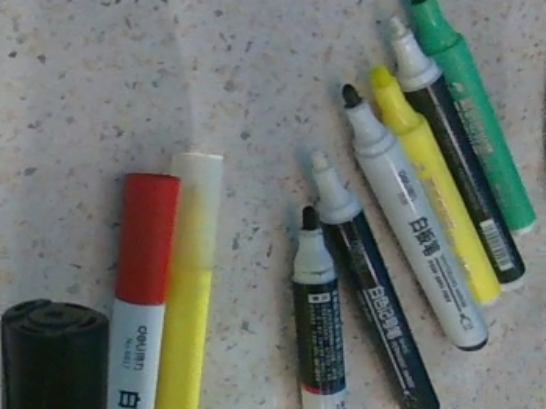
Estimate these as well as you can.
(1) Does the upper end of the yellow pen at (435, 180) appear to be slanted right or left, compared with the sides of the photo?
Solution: left
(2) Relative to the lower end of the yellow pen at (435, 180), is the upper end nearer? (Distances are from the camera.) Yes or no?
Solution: yes
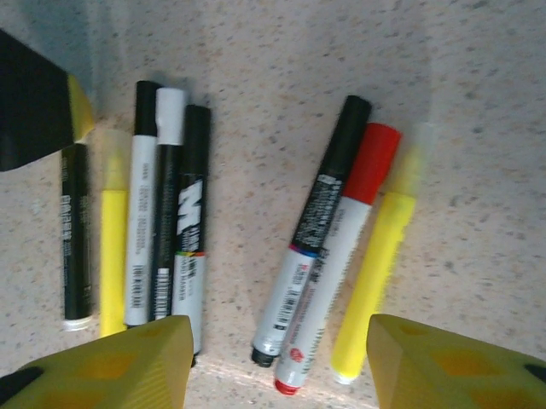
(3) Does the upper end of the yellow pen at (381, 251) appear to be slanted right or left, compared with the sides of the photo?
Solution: right
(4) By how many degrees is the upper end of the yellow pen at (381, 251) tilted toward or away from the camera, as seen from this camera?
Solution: toward the camera by 5°
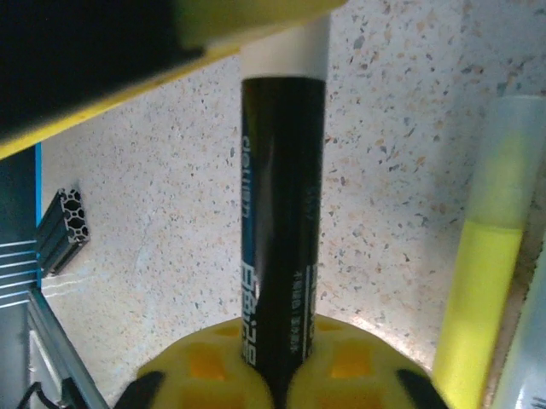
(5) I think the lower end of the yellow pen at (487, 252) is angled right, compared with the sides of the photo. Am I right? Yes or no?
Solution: no
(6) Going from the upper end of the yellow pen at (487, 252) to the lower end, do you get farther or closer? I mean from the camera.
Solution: farther
